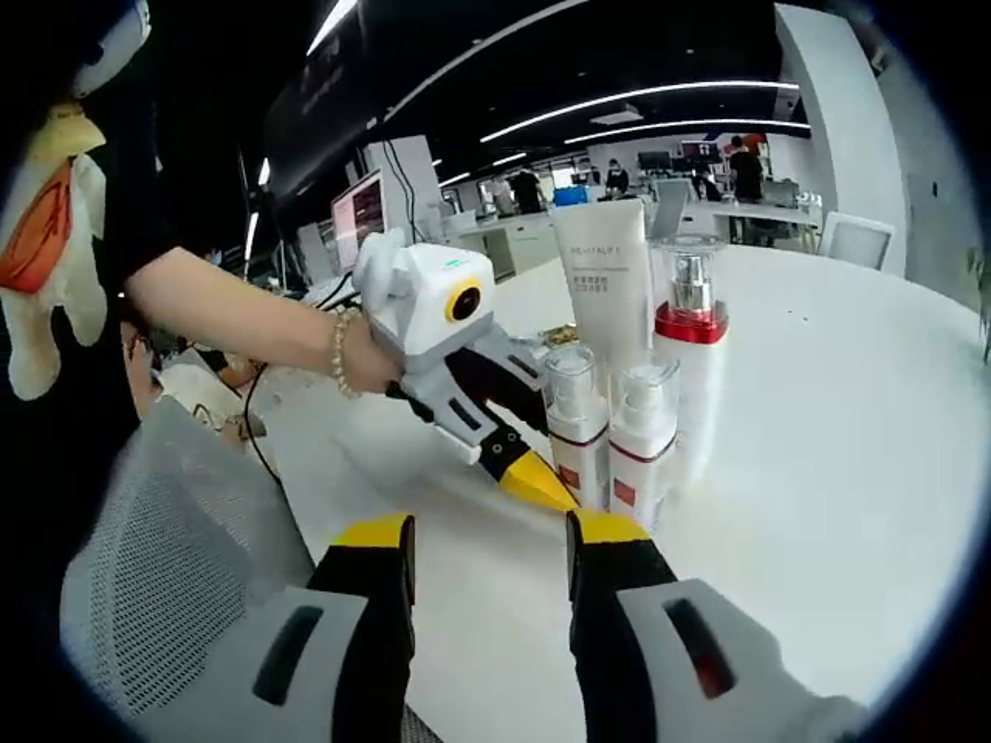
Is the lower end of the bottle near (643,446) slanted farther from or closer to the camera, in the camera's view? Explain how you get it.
Ends: lower (632,530); upper (647,362)
Axis, upper to lower (right, down, forward): (0.18, 0.91, 0.38)
Result: farther from the camera
